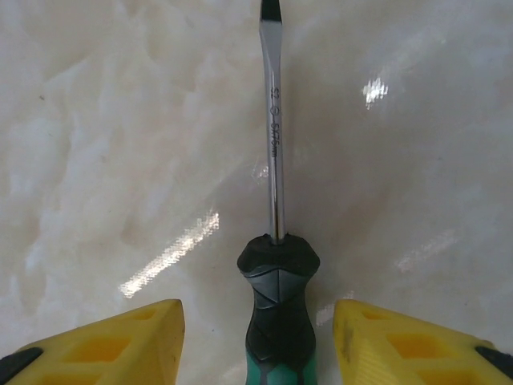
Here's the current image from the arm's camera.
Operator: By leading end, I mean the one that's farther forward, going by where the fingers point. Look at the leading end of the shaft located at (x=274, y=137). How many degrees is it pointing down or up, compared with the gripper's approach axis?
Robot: 72 deg up.
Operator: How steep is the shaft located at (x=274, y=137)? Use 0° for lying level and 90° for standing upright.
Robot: 4 deg.
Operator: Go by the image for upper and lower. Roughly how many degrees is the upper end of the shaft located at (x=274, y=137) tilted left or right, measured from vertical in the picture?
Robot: 2 deg left.
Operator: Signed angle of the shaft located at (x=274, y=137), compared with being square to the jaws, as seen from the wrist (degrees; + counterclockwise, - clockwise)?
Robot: 2
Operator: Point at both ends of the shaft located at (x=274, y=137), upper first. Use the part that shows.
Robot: (x=271, y=19) and (x=277, y=243)
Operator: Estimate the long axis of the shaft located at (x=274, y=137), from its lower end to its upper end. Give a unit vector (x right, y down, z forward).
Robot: x=-0.04, y=-0.99, z=-0.13
